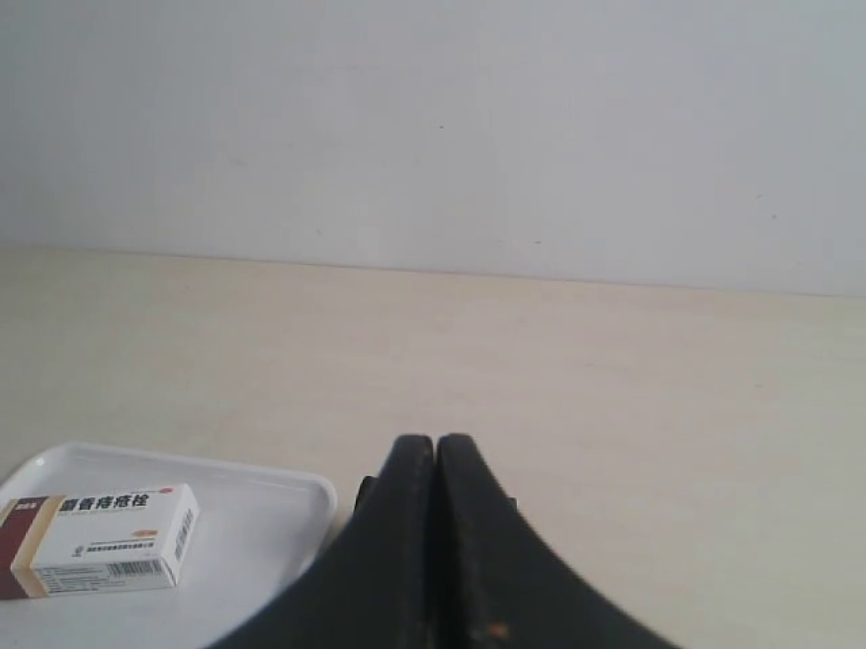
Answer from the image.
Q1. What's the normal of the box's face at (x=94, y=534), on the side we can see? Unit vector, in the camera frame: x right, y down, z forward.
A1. [-0.09, -0.81, -0.58]

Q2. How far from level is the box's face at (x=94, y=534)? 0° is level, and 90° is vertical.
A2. 1°.

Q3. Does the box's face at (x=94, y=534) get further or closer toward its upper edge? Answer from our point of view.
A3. Further.

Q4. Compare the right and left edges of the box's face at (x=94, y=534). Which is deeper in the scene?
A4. Left.

